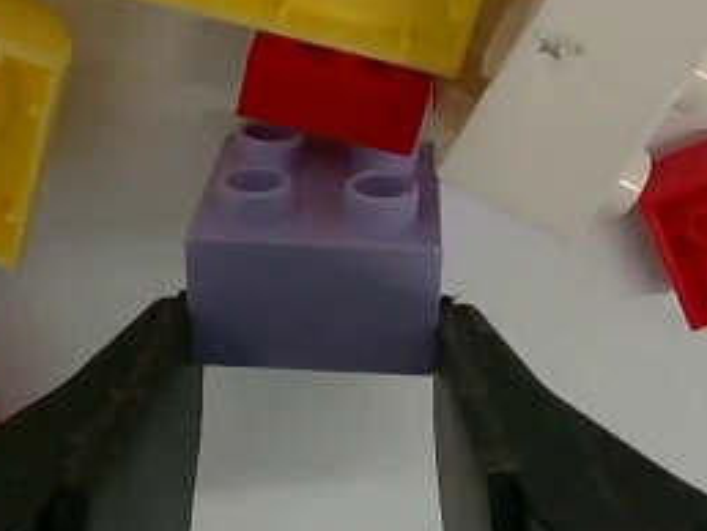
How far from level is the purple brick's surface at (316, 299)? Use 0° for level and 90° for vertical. 2 deg
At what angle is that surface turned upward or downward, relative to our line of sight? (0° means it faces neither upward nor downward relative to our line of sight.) 32 deg down
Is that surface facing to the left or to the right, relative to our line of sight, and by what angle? 4 deg left
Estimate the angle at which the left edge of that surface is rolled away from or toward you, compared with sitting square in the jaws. 2 deg away
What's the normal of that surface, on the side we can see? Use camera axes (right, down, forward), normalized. x=-0.03, y=0.51, z=-0.86
